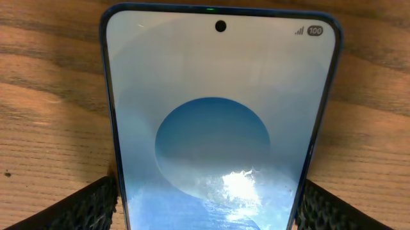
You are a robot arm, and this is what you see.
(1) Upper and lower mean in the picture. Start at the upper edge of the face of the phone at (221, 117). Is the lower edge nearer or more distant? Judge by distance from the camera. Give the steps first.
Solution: Normal (right, down, forward): [-0.01, 0.35, -0.94]
Result: more distant
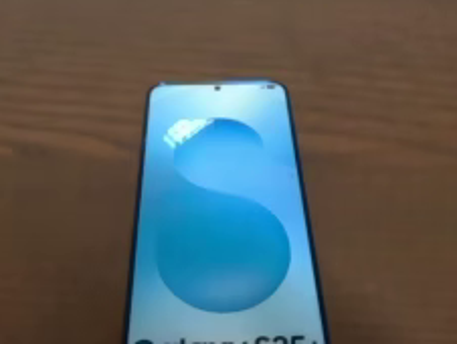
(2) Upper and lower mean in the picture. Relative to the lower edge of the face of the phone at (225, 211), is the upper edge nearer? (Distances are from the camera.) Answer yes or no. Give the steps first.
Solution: Normal (right, down, forward): [0.02, -0.65, -0.76]
Result: no
